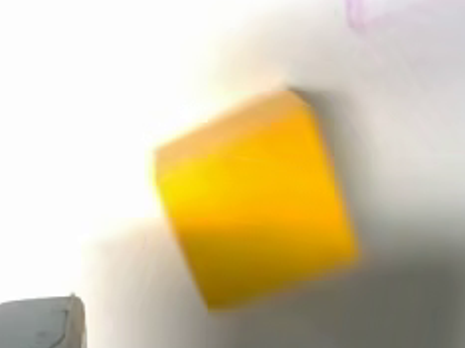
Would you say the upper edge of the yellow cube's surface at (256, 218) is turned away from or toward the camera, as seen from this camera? toward the camera
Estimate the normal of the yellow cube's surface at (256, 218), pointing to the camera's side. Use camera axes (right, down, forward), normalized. [0.07, 0.21, -0.98]
